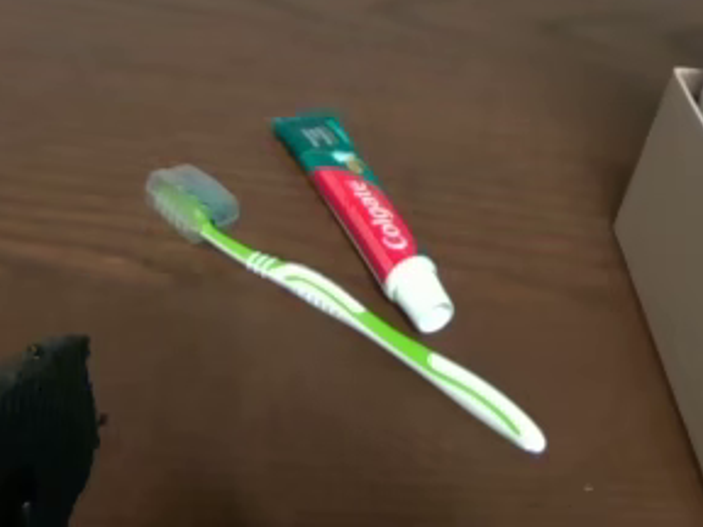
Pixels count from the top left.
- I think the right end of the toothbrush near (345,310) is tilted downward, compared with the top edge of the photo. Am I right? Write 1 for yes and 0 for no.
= 1
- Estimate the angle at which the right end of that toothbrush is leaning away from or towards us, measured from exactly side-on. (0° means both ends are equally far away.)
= towards by 22°
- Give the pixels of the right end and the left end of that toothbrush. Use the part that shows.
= (548,440) and (146,181)
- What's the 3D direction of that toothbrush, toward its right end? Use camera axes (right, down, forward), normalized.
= x=0.79, y=0.49, z=-0.37
